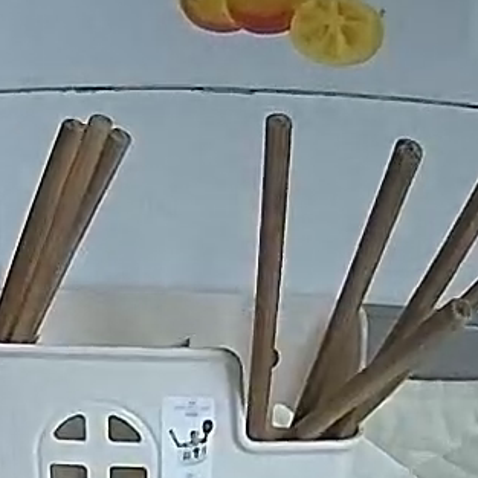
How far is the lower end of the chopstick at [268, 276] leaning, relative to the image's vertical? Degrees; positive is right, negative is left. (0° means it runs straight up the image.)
-5
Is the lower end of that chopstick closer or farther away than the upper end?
farther away
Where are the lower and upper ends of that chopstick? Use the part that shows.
[254, 439] and [280, 113]
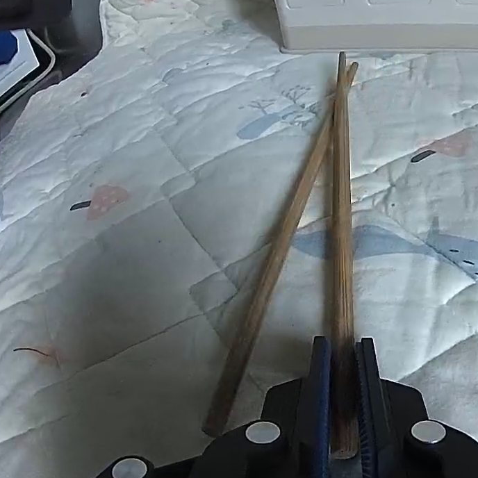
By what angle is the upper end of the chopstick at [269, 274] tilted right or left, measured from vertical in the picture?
21° right
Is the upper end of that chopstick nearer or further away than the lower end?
further away
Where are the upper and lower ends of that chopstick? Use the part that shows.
[333, 114] and [211, 436]
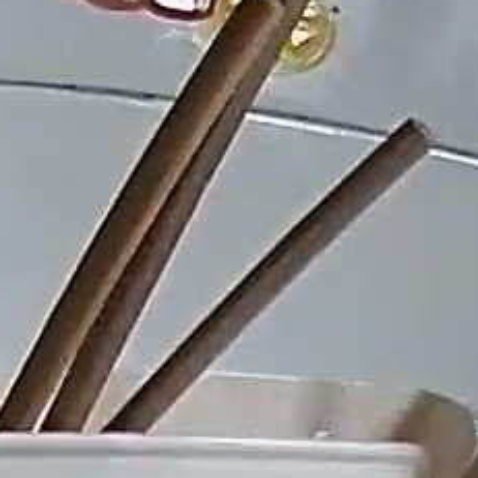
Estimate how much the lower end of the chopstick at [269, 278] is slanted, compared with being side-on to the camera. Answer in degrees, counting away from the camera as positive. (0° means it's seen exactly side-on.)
7
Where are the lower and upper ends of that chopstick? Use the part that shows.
[116, 437] and [426, 127]
